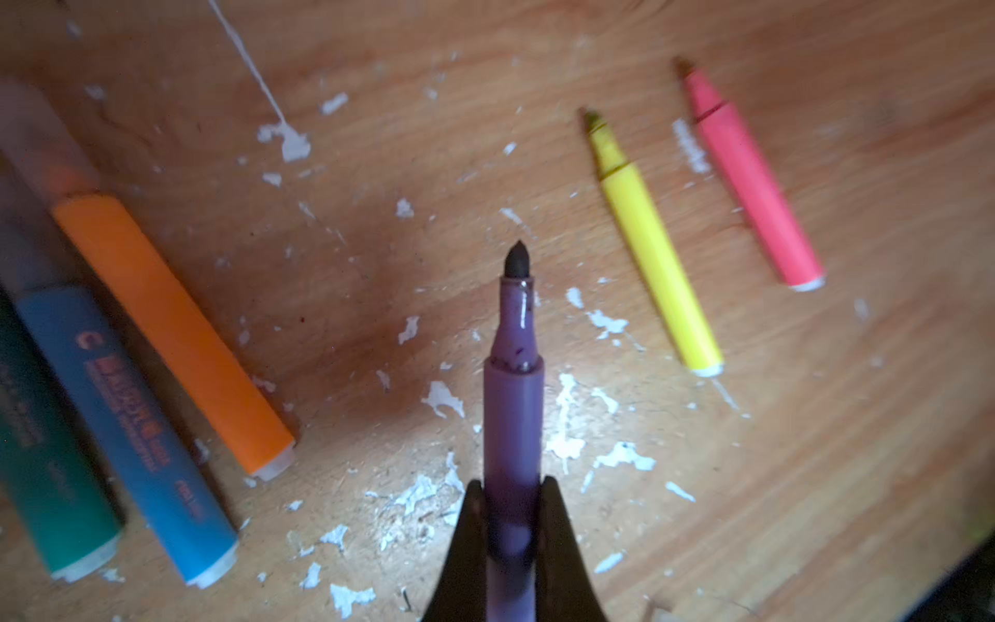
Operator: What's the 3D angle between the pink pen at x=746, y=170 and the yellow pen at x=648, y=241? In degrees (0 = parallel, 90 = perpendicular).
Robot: 8 degrees.
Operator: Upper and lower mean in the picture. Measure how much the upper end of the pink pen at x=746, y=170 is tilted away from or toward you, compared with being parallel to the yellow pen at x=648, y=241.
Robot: Toward by 6 degrees.
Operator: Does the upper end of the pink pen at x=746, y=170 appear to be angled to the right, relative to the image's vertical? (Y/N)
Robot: N
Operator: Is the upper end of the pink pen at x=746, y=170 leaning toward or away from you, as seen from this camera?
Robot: Toward.
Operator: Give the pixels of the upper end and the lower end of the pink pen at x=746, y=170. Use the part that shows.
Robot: x=681, y=54 and x=812, y=290
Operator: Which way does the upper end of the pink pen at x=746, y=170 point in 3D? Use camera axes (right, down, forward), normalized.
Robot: (-0.61, -0.78, -0.16)
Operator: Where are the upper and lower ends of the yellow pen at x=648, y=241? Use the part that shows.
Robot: x=586, y=110 and x=712, y=377
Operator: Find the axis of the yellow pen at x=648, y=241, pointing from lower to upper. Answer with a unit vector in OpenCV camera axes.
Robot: (-0.50, -0.86, -0.14)
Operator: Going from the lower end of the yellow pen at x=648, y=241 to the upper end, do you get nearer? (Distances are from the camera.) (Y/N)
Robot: Y
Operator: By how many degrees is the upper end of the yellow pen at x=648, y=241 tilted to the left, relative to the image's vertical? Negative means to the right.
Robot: 25
